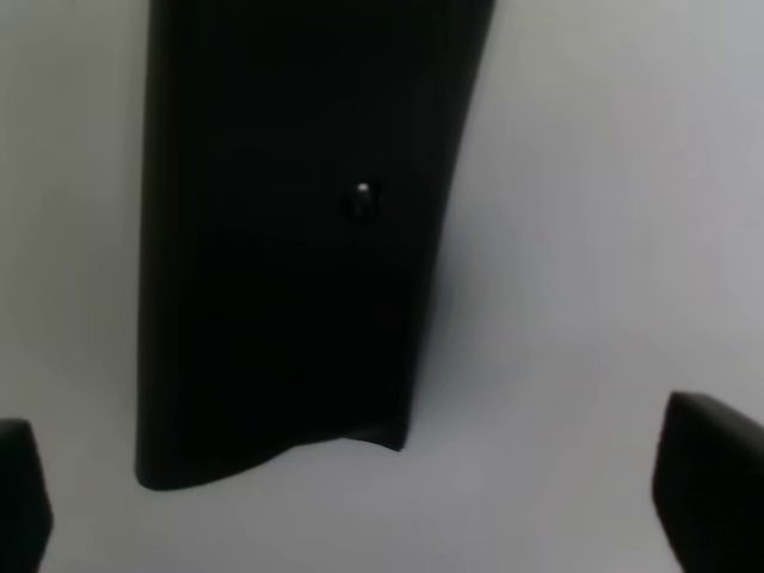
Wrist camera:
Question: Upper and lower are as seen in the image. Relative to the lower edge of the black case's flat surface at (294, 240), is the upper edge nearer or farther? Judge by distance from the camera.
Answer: nearer

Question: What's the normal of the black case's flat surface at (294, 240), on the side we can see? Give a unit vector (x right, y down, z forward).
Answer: [0.09, 0.47, -0.88]

